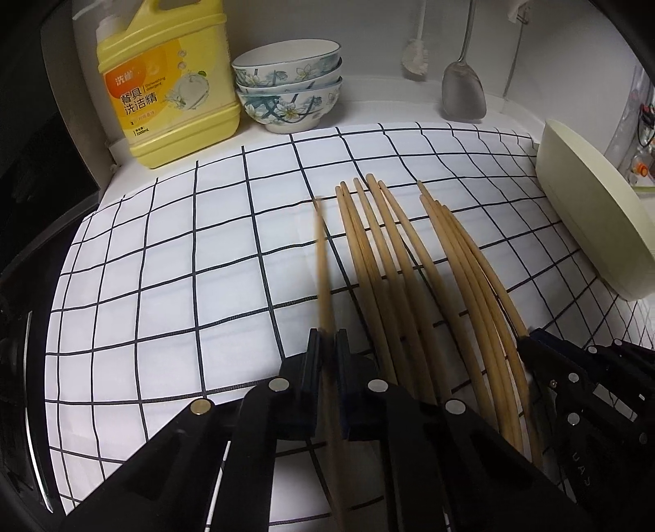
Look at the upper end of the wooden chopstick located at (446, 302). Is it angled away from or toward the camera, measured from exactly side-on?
Away

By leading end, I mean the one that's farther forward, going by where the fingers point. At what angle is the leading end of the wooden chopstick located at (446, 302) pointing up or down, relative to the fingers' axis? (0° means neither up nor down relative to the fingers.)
43 degrees up

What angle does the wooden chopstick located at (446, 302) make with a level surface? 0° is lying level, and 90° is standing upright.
0 degrees

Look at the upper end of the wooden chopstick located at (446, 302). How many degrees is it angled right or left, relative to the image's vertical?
24 degrees left

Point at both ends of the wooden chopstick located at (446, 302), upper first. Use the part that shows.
(380, 181) and (492, 430)

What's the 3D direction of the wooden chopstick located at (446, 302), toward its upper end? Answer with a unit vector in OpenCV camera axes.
(-0.24, -0.81, 0.54)

